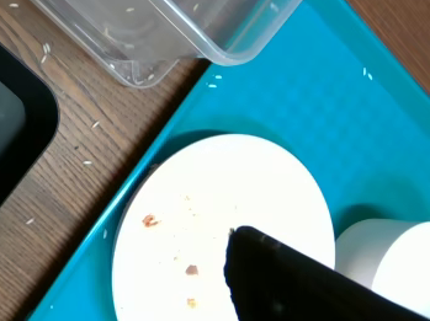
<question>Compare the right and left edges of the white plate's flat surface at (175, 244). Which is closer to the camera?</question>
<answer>the left edge</answer>
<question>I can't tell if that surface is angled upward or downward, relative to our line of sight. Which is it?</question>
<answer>downward</answer>
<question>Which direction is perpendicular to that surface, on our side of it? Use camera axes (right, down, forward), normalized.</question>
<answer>[0.62, 0.13, -0.77]</answer>
